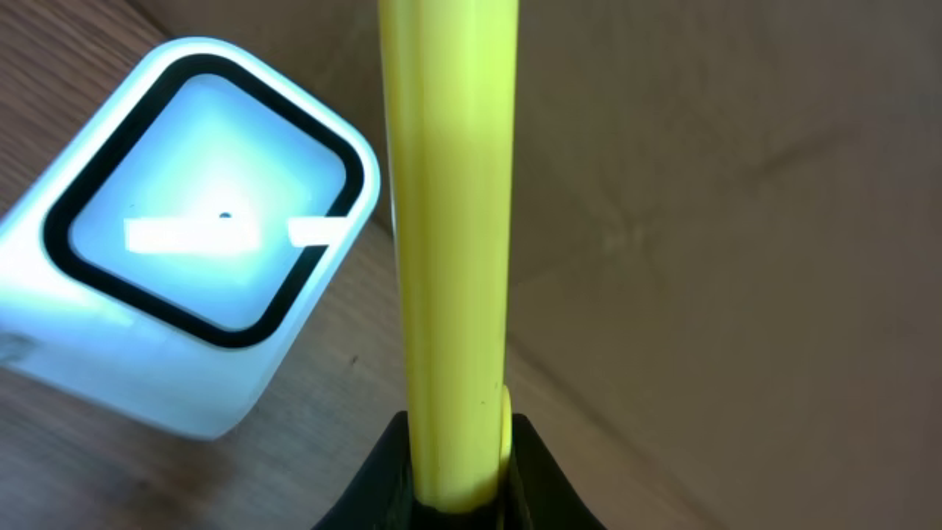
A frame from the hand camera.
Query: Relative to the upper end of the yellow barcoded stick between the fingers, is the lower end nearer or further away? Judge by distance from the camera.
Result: Further away.
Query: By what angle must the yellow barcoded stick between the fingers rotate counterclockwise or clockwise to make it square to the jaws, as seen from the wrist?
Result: 0°.
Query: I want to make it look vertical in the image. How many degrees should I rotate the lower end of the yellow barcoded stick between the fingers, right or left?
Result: Turn it 1° left.
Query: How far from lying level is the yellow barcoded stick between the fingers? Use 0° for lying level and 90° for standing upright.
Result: 35°.
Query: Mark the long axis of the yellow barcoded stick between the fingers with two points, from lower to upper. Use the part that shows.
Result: (x=455, y=513) and (x=448, y=0)
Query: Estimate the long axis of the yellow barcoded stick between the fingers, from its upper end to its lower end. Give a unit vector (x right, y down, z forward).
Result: [0.00, 0.94, 0.35]
